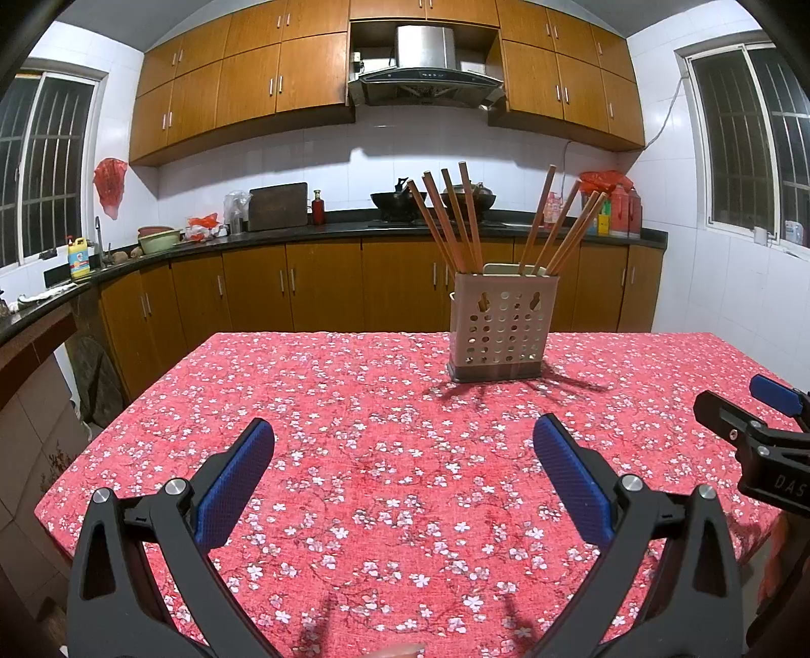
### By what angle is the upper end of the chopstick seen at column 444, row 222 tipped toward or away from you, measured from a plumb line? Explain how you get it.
Ends: upper column 425, row 171; lower column 462, row 274
Axis, lower to upper (right, down, forward): x=-0.37, y=-0.71, z=-0.60
Up: x=0.00, y=-0.93, z=-0.36
Result: Toward me by 22 deg

